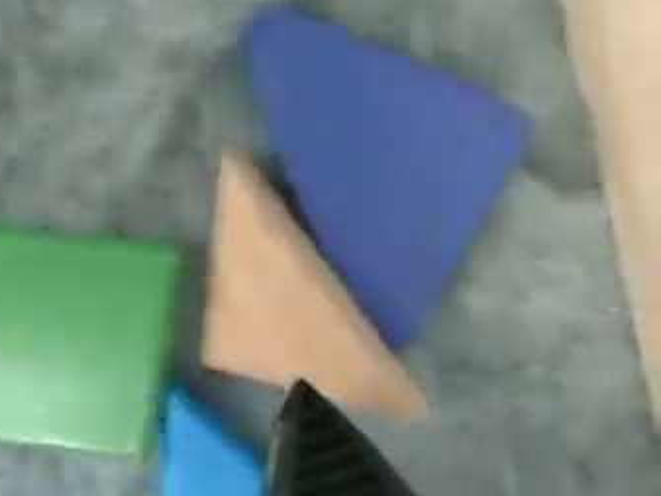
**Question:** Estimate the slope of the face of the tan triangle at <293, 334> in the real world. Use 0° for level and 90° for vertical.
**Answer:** 42°

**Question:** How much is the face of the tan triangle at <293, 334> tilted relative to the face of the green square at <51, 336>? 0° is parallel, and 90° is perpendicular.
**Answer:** 39°

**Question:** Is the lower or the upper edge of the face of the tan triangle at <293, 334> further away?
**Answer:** The lower edge

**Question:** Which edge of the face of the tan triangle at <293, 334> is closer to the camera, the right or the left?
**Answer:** The right edge

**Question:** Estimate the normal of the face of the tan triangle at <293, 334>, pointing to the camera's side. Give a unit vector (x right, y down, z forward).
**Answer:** (-0.41, 0.39, -0.82)

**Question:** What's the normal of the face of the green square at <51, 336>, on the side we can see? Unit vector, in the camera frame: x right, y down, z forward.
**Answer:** (0.24, 0.27, -0.93)

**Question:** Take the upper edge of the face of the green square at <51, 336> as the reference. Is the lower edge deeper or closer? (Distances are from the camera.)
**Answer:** Deeper

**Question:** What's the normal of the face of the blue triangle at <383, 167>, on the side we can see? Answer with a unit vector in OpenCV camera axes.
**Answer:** (0.26, 0.25, -0.93)

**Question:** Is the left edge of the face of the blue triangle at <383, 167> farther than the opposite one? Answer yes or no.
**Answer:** No

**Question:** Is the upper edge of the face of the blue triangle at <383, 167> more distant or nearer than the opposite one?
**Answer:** Nearer

